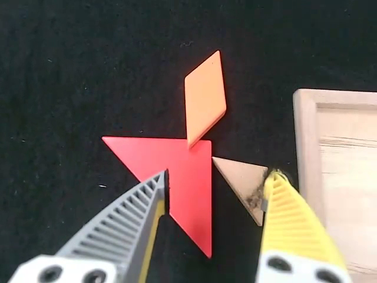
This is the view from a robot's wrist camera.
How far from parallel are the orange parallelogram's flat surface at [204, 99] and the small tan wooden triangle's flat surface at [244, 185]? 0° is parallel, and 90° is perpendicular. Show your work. Normal (right, down, forward): (-0.04, -0.34, -0.94)
Other normal: (-0.01, -0.26, -0.97)
Result: 5°
